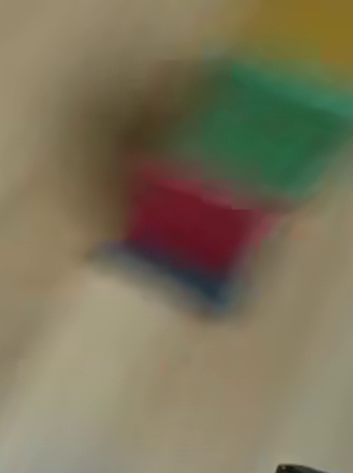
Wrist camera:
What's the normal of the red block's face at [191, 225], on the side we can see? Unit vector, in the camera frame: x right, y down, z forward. (-0.20, 0.81, -0.55)
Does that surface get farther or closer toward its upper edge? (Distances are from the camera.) closer
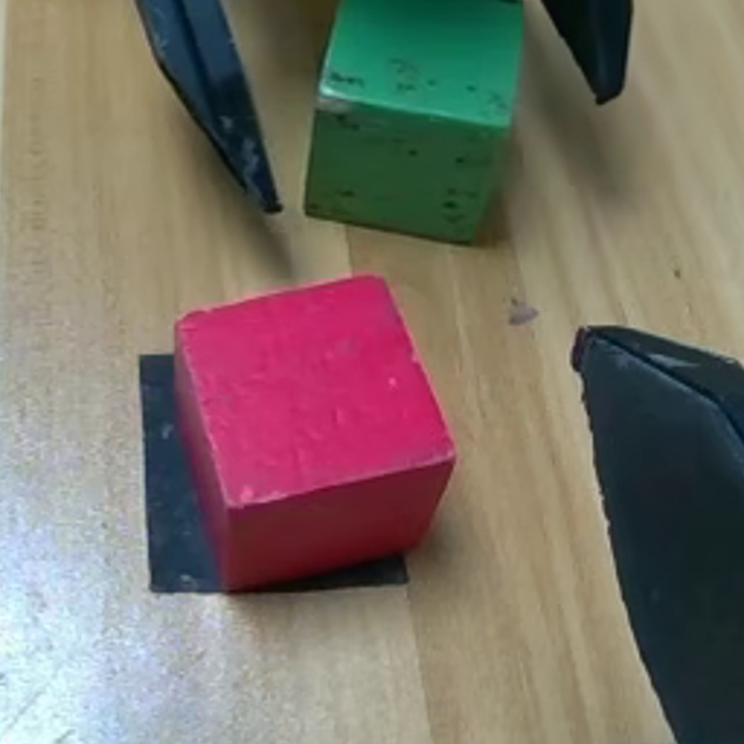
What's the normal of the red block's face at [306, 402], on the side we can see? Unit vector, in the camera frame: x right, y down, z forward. (0.16, -0.47, -0.87)
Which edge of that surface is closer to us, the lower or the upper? the lower edge
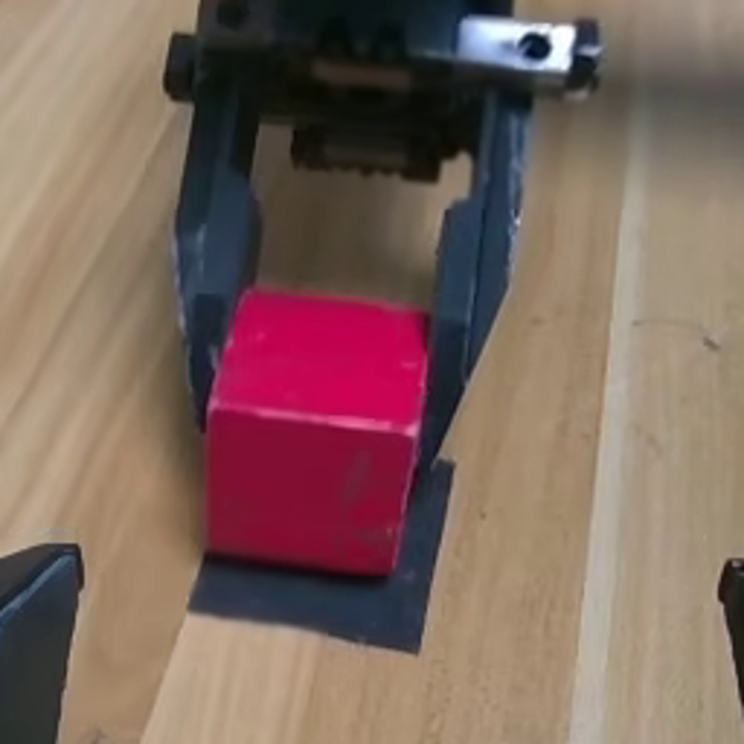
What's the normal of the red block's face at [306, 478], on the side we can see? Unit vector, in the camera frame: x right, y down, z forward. (-0.10, 0.56, -0.82)
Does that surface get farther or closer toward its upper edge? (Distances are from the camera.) closer
